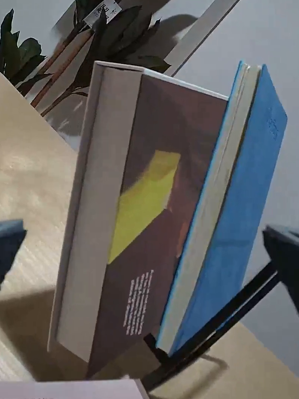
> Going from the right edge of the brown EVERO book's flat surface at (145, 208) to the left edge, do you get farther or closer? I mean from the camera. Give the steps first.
Normal (right, down, forward): [0.83, 0.31, -0.47]
Result: Closer.
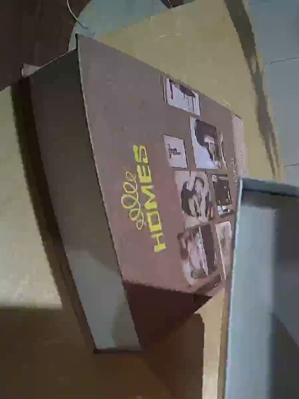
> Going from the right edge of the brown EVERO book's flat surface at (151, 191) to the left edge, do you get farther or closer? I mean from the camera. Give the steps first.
Normal (right, down, forward): [0.83, -0.16, -0.53]
Result: Closer.
